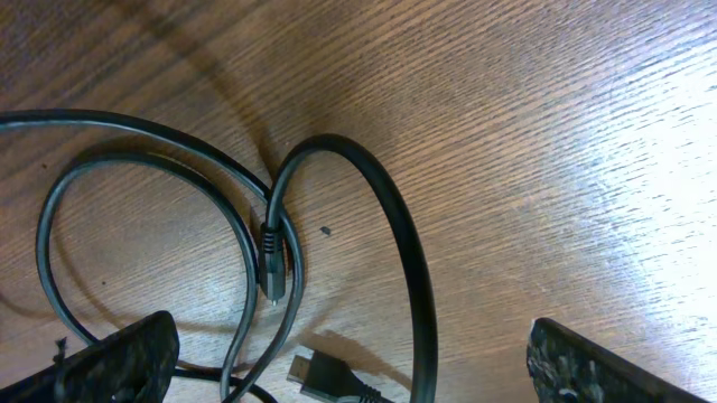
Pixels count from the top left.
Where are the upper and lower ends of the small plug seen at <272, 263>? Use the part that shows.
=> <270, 223> and <274, 304>
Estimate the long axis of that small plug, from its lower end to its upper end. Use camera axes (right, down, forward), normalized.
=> x=0.07, y=-0.89, z=-0.45
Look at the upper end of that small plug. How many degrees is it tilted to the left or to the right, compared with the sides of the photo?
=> Left by 3 degrees
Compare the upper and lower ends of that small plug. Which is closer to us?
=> Upper
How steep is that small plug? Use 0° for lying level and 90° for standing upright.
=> 2 degrees
